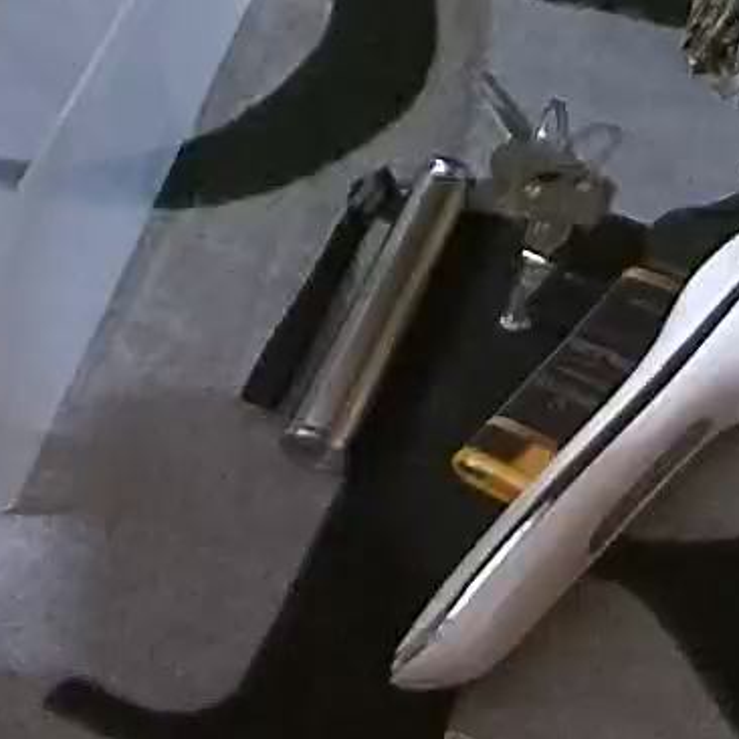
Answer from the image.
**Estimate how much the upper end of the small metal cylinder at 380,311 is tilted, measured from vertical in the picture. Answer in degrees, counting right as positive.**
27

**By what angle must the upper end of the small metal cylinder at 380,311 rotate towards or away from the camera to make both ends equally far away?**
turn it towards the camera by 36°

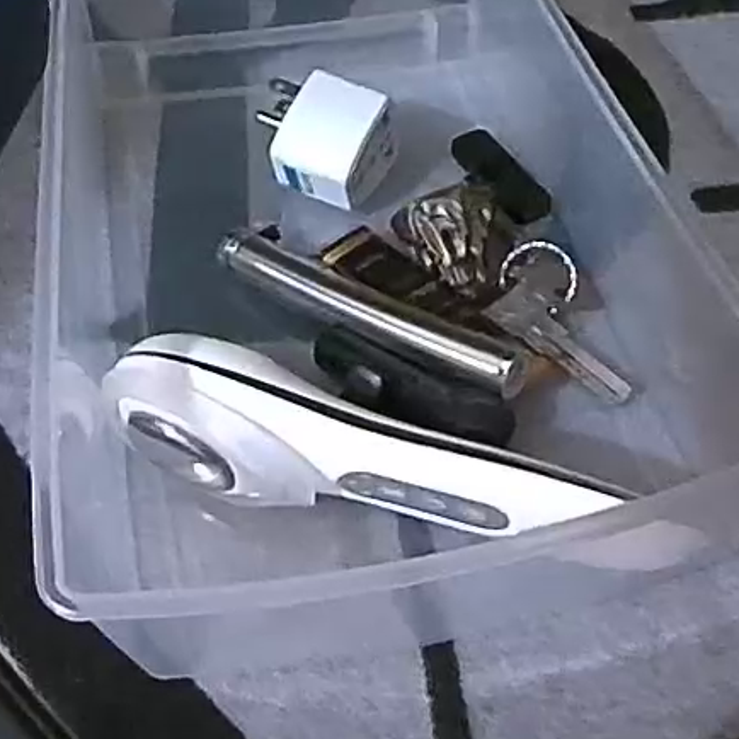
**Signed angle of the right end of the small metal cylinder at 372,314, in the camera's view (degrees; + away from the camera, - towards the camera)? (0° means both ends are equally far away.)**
-33

